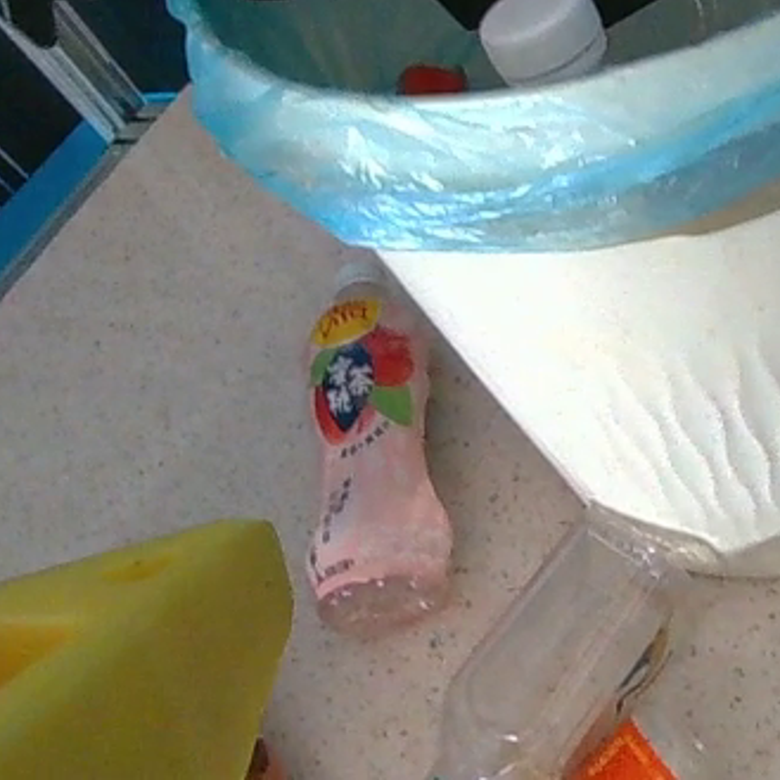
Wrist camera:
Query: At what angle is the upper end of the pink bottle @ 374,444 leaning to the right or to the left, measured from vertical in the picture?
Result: left by 4°
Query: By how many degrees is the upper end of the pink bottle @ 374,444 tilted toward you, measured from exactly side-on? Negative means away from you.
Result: -34
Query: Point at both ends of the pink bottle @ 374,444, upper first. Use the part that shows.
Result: 362,272 and 386,629
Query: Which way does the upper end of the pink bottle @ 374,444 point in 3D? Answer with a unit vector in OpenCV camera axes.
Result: x=-0.08, y=-0.81, z=0.58
